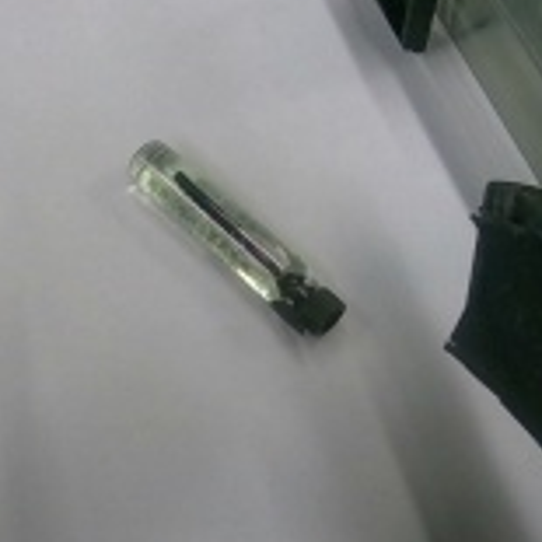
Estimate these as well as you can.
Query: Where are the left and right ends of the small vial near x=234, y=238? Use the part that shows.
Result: x=136, y=153 and x=333, y=324
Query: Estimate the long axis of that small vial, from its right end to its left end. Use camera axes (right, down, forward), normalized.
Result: (-0.71, -0.62, 0.32)
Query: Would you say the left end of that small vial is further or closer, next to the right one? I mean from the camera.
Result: Further
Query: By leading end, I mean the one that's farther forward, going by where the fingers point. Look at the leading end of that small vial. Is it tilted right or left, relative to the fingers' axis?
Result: Left
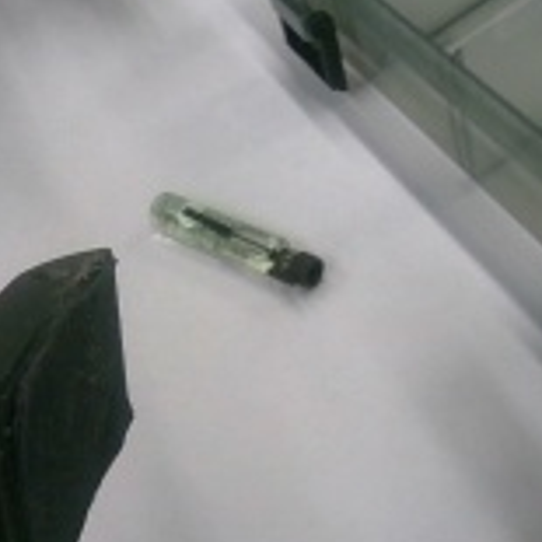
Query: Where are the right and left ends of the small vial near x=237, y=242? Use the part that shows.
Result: x=321, y=277 and x=151, y=205
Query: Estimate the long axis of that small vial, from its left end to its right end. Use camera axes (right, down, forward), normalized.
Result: (0.76, 0.33, -0.56)
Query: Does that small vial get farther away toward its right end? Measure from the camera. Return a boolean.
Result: False
